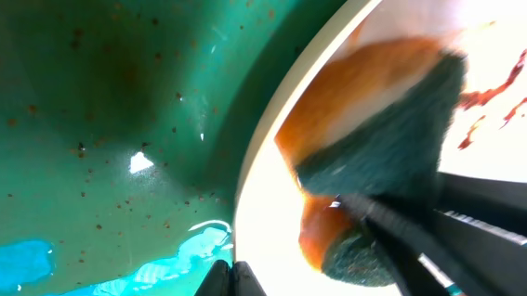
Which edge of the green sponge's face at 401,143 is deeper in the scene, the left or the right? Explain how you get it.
Normal (right, down, forward): [0.24, 0.41, -0.88]
Result: the right edge

